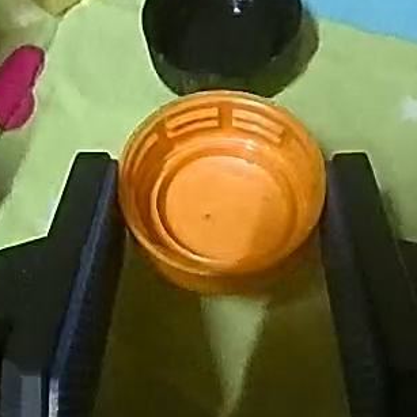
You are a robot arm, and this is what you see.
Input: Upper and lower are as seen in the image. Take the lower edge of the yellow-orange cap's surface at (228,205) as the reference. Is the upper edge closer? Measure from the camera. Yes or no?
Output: no
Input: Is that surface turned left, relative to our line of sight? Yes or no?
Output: yes
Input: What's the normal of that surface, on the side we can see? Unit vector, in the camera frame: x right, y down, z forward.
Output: (-0.19, -0.45, -0.87)
